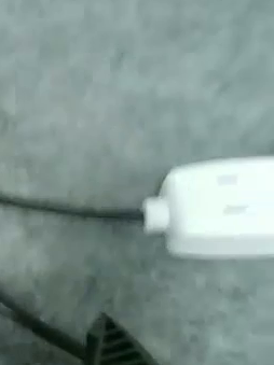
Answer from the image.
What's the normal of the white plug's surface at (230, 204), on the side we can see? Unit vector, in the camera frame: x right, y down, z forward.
x=0.11, y=-0.41, z=-0.91
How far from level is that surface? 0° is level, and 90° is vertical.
5°
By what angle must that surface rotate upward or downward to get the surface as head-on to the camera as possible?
Turn it 22° downward
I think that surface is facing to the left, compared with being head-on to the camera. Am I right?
Nope
